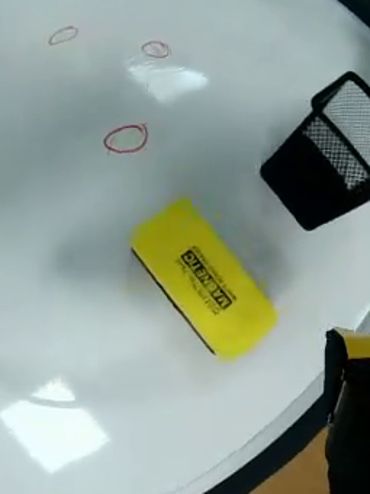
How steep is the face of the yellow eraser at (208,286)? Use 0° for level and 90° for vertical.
4°
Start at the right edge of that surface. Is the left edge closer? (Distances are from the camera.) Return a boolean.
True
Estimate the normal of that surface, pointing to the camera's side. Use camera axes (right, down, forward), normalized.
x=0.16, y=-0.16, z=-0.97
